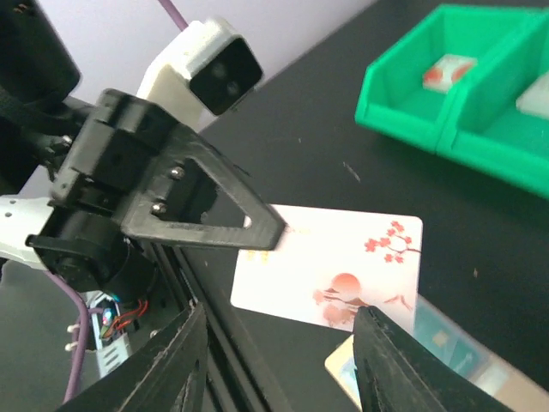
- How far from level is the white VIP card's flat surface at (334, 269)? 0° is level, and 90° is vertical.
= 24 degrees
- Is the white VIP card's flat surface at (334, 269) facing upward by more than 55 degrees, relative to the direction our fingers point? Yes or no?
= no
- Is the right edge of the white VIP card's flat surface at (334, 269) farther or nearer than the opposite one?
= nearer
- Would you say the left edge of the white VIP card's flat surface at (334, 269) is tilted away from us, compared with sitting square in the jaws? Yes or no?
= yes
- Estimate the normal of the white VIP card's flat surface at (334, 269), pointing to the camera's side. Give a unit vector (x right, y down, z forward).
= [-0.34, -0.24, -0.91]
